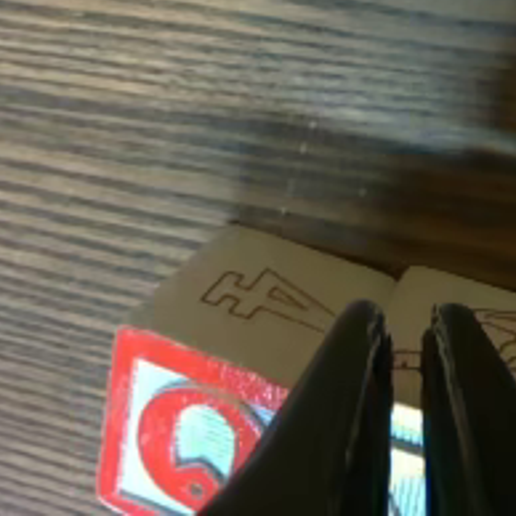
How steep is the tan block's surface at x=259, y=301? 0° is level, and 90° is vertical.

86 degrees.

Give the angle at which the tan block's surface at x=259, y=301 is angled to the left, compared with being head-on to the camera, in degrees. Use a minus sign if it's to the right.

-7

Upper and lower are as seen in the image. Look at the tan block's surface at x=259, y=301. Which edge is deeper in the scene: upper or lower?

Upper.

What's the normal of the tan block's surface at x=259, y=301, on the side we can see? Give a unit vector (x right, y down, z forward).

[0.08, -0.81, -0.58]

